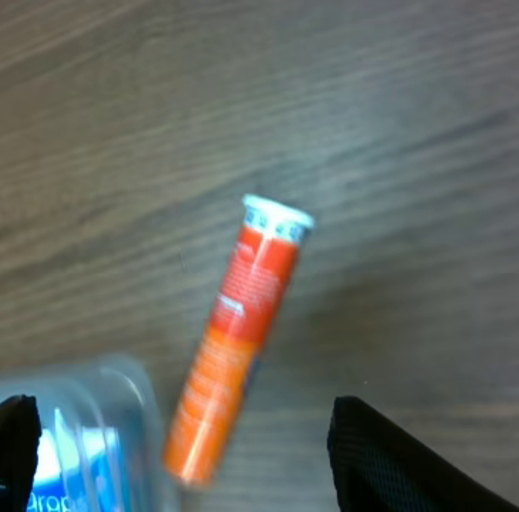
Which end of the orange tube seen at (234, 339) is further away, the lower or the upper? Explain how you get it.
Ends: upper (283, 205); lower (182, 482)
Axis, lower to upper (right, down, forward): x=0.33, y=-0.94, z=-0.12
Result: Lower.
